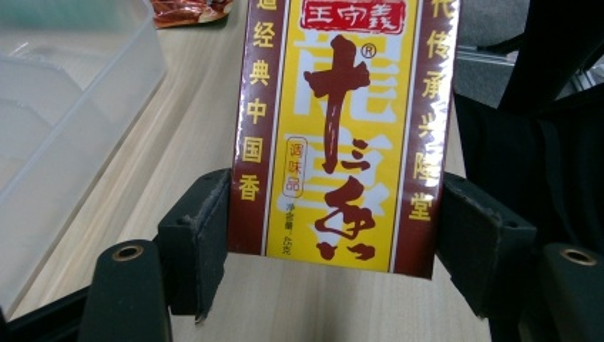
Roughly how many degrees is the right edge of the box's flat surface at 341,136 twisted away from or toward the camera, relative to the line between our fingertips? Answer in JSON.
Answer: {"direction": "toward", "degrees": 6}
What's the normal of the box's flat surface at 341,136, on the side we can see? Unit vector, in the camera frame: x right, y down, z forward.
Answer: (-0.11, 0.02, -0.99)
